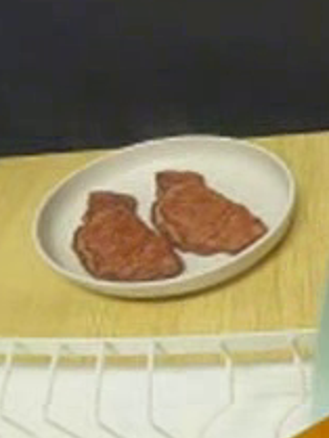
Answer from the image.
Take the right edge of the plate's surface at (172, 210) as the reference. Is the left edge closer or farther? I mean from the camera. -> farther
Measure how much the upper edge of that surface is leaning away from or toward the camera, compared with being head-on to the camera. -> away by 55°
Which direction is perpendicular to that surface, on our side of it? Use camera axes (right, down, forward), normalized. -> (-0.23, -0.79, -0.57)
